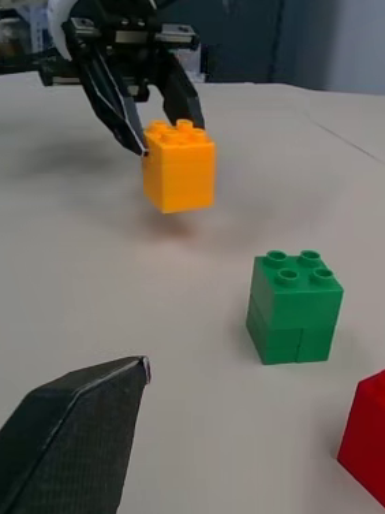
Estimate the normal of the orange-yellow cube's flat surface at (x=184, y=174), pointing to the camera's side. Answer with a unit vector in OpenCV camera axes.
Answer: (0.36, 0.48, -0.80)
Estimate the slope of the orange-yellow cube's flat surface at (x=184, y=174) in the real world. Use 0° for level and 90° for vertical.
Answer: 89 degrees
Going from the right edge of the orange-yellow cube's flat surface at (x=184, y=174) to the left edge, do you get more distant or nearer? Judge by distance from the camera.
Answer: Nearer
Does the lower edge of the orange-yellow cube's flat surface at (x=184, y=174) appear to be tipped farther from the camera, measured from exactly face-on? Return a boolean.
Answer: True
